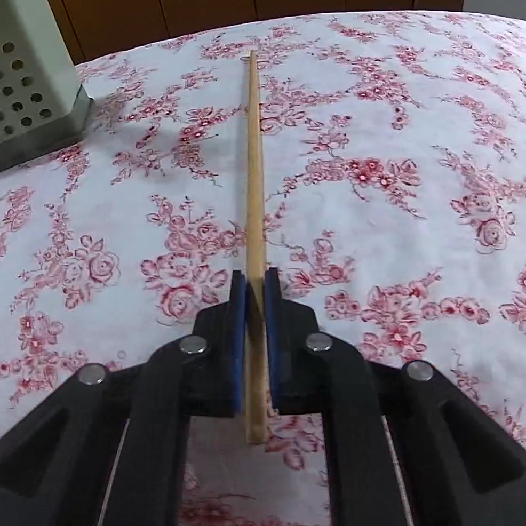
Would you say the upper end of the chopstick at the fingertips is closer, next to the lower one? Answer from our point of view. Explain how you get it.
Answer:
Ends: upper column 253, row 50; lower column 256, row 444
Axis, lower to upper (right, down, forward): [-0.02, -0.88, 0.47]
Result: No
